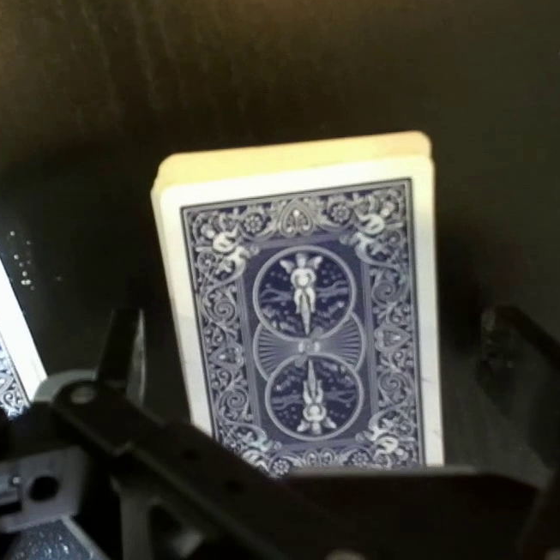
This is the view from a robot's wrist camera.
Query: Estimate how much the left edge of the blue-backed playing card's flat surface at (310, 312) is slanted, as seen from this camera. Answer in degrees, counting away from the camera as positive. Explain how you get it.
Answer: Normal (right, down, forward): (0.08, 0.35, -0.93)
Result: -8
